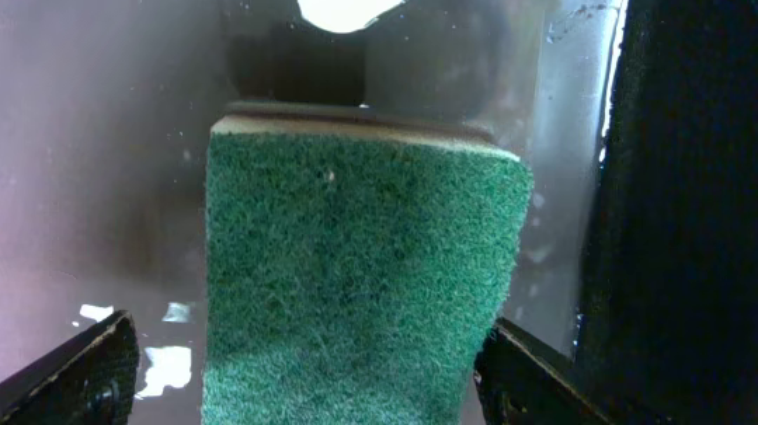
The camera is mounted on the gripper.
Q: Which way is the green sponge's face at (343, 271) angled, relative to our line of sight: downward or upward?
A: Down
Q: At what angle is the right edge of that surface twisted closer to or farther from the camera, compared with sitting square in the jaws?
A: 0°
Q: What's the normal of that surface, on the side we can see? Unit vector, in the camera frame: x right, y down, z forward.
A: (0.15, 0.33, -0.93)
